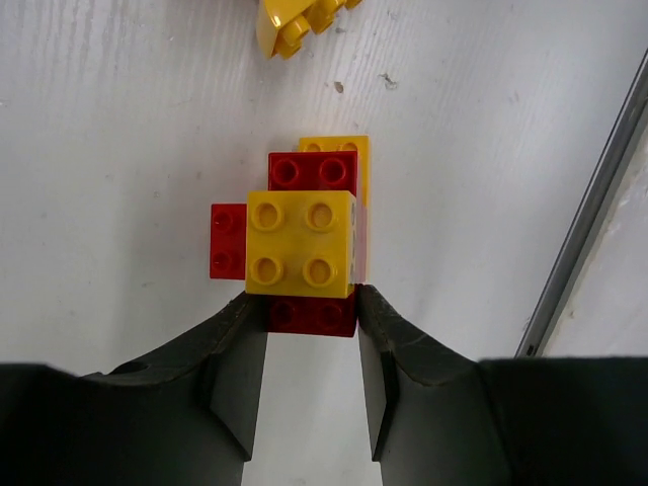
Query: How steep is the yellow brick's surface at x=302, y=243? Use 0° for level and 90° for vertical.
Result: 37 deg.
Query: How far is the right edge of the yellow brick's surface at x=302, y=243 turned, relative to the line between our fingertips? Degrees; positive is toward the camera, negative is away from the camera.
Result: 8
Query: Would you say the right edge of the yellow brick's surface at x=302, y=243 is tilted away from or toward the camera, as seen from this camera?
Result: Toward.
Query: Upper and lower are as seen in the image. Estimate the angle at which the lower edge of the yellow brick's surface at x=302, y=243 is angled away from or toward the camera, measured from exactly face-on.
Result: 1 deg toward.
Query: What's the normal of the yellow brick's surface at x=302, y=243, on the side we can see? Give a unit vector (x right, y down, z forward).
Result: x=-0.14, y=-0.03, z=-0.99
